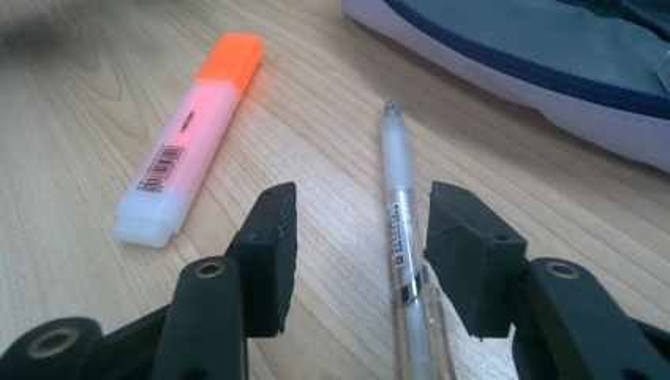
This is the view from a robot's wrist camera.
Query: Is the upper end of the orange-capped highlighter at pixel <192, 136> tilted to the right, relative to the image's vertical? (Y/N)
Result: Y
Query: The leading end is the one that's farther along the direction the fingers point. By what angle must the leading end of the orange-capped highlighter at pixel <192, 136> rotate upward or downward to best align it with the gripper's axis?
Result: Turn it downward by 40°.
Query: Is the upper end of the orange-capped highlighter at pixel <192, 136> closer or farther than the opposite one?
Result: Farther.
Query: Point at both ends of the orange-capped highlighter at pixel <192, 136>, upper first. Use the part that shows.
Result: <248, 31> and <135, 245>
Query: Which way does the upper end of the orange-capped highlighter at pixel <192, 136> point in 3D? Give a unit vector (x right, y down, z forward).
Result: [0.18, -0.84, 0.52]
